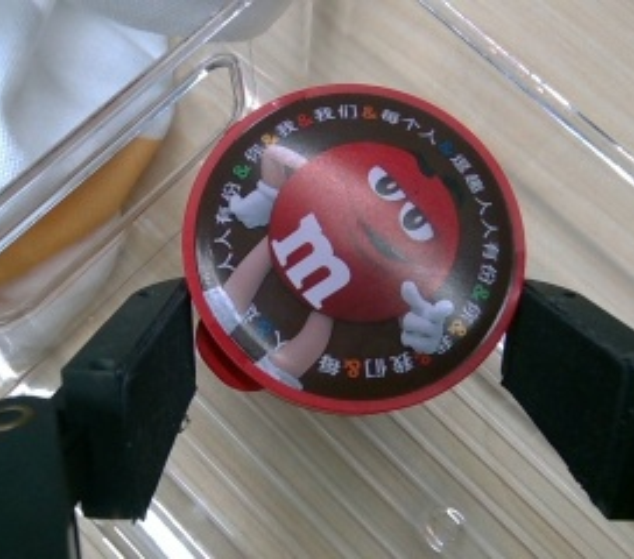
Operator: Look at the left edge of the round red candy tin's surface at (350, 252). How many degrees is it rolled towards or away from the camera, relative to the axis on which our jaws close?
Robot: 0°
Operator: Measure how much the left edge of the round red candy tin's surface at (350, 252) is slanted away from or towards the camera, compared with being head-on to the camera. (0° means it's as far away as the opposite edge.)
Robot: 5° towards
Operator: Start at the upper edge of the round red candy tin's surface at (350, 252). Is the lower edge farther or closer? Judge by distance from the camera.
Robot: Closer
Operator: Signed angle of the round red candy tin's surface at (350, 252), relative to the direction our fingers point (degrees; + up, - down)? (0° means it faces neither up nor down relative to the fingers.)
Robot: 26
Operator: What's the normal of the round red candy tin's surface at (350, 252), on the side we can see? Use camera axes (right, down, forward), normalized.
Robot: (0.02, -0.15, -0.99)
